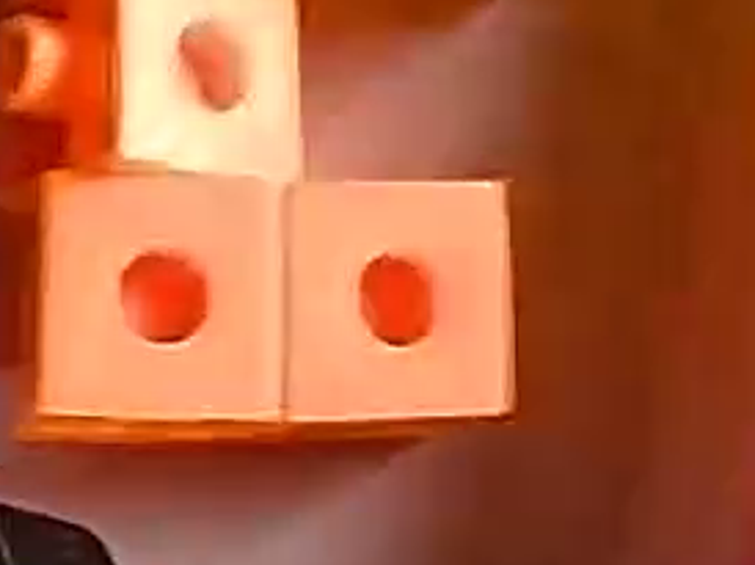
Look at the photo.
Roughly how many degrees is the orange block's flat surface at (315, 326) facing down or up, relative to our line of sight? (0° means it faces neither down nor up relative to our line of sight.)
9° up.
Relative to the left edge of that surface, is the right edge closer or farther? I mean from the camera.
Farther.
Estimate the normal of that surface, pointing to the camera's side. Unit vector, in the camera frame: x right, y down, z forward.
[0.28, -0.18, -0.94]
